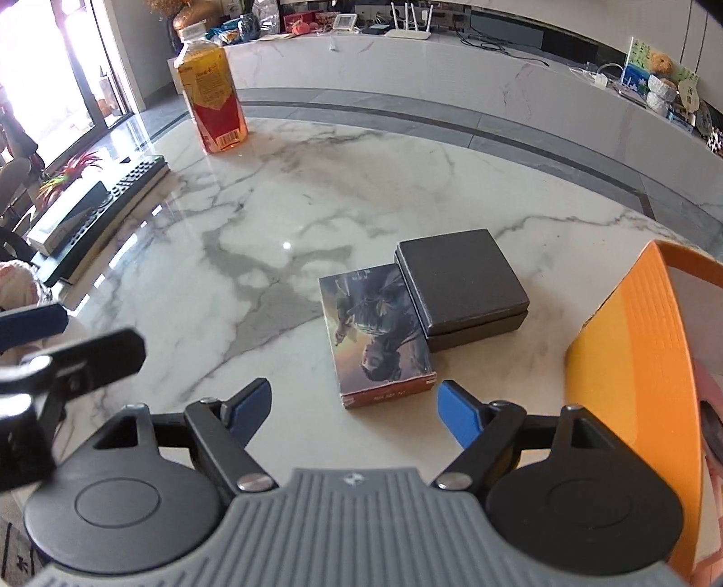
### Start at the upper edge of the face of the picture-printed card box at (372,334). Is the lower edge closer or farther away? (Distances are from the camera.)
closer

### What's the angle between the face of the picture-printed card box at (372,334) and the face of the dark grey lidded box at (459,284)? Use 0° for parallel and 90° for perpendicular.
1 deg

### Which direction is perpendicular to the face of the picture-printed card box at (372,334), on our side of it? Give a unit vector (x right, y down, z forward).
x=-0.05, y=-0.58, z=-0.81

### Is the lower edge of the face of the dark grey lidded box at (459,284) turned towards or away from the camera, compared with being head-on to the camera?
towards

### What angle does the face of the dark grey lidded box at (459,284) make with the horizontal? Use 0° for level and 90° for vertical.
0 deg

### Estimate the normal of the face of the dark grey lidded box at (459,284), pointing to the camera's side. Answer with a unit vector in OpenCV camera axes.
x=-0.05, y=-0.60, z=-0.80

